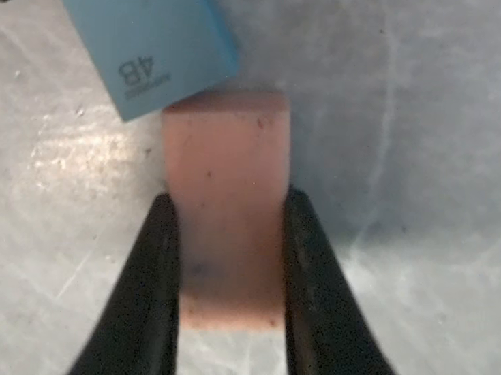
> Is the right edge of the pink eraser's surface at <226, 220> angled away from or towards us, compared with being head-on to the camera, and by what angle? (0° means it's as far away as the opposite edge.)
4° towards
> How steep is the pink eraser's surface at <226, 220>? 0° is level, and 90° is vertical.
2°
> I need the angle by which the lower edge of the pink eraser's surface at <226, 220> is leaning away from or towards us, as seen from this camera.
36° away
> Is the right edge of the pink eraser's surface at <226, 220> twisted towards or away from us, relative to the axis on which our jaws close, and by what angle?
2° towards
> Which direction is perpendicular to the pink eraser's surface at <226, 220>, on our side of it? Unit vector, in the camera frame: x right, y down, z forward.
[-0.01, 0.54, -0.84]
